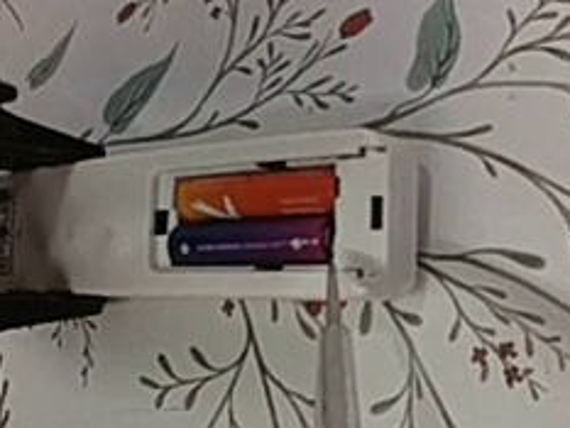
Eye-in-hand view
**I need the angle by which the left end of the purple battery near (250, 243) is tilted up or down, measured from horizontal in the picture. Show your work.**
Ends: left (169, 245); right (332, 241)
Result: down by 1 degree

